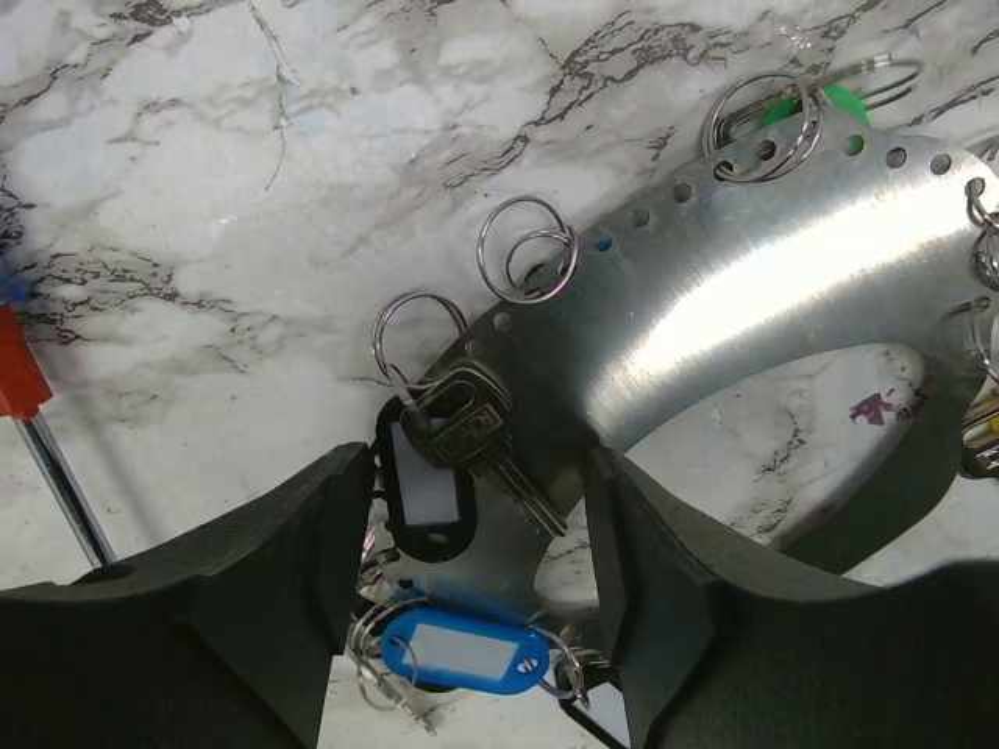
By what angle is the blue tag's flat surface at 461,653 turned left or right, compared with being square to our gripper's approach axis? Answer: right by 3 degrees
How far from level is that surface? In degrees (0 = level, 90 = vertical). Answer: 5 degrees
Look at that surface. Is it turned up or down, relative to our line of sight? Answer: down
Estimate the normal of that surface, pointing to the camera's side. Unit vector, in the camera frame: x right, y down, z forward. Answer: [0.03, 0.29, -0.96]
